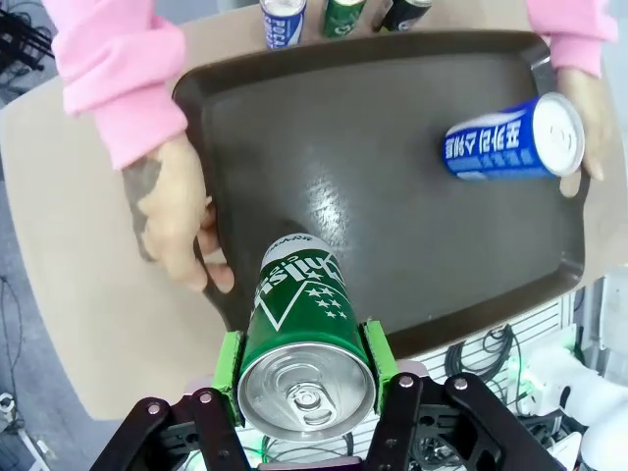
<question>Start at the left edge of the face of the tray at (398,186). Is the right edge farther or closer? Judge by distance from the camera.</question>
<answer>farther</answer>
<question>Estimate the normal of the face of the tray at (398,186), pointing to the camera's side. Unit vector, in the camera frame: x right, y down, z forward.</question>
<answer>(0.10, 0.14, -0.98)</answer>
